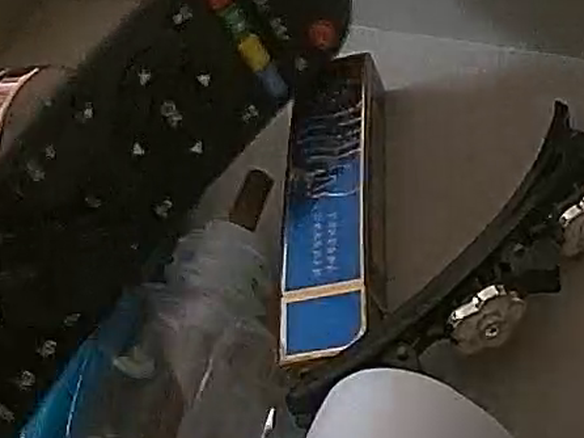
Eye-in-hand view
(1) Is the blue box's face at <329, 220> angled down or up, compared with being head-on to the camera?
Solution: Up.
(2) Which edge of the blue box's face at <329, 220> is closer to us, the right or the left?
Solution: Right.
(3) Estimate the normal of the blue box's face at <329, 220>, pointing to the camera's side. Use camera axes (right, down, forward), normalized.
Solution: x=-0.35, y=-0.53, z=-0.78
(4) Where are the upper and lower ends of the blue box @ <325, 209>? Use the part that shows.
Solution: <343, 51> and <317, 369>
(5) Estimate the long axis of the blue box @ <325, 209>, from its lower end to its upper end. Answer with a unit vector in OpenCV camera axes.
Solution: x=0.09, y=-0.84, z=0.53
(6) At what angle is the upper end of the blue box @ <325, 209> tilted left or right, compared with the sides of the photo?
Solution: Right by 5 degrees.
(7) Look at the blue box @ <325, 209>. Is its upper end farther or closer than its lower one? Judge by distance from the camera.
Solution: Farther.
